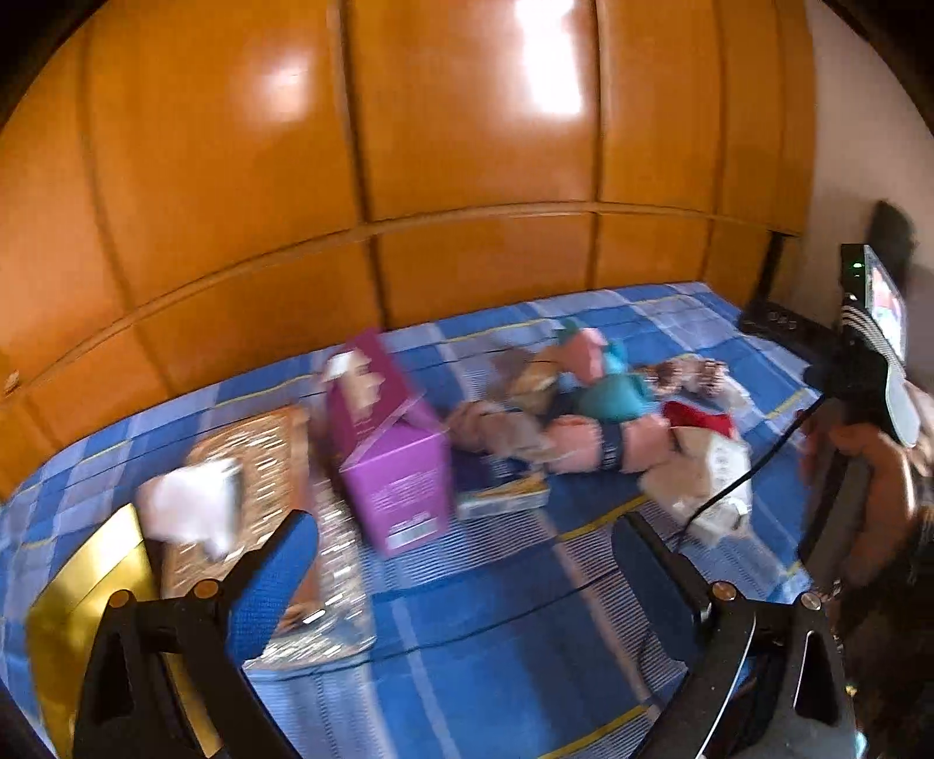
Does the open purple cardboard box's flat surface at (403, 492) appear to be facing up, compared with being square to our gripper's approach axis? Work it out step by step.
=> Normal (right, down, forward): [0.49, 0.50, -0.71]
Fingers: [-0.02, -0.19, 0.98]
Result: No.
